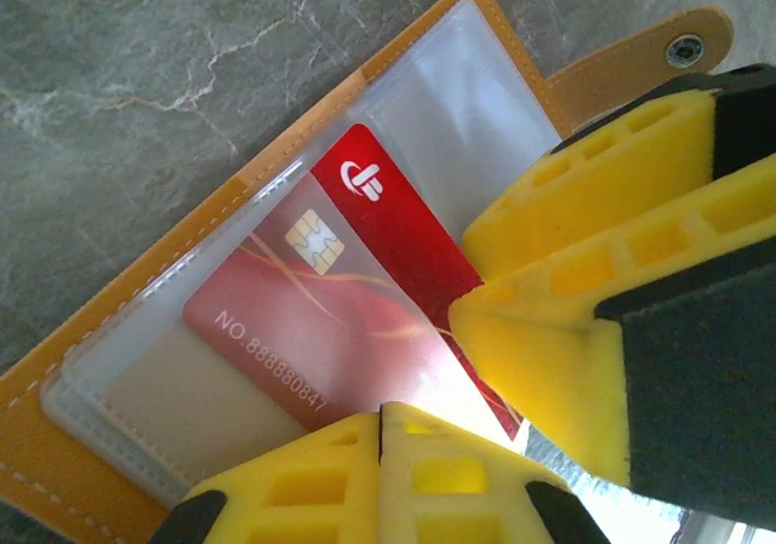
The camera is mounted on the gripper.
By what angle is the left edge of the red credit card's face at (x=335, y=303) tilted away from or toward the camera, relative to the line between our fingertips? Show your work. Normal (right, down, forward): x=0.57, y=-0.05, z=-0.82
Line between the fingertips: x=1.00, y=-0.02, z=-0.01
Result: 36° toward
